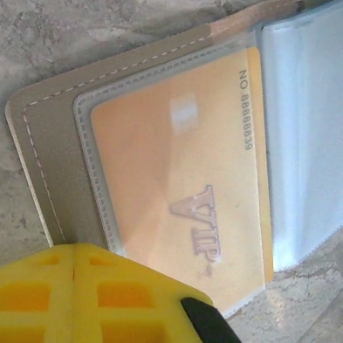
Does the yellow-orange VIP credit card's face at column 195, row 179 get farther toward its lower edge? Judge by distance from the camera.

yes

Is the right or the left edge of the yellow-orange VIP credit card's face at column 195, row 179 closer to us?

the left edge

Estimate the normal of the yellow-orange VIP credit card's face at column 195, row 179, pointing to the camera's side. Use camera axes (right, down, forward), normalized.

(0.62, 0.29, -0.73)

